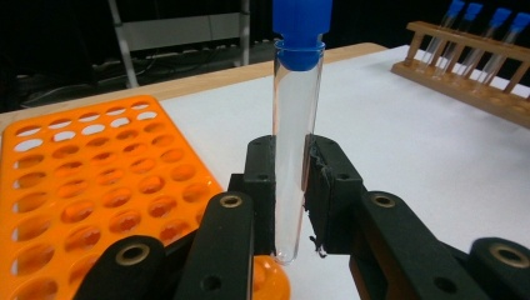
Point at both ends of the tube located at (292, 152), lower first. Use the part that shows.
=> (285, 264) and (299, 41)
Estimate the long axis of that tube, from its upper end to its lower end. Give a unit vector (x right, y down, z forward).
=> x=0.01, y=0.84, z=0.55
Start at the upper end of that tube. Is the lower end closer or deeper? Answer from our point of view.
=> Deeper.
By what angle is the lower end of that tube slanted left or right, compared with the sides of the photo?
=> Left by 3 degrees.
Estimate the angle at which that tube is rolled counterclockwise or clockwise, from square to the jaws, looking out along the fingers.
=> 0 degrees.
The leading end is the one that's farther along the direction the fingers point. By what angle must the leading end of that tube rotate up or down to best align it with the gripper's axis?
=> Turn it up by 74 degrees.
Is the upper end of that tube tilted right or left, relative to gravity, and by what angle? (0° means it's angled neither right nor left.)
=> Left by 5 degrees.
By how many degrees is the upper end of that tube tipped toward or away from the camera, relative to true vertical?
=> Away by 5 degrees.
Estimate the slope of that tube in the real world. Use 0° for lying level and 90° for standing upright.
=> 83 degrees.
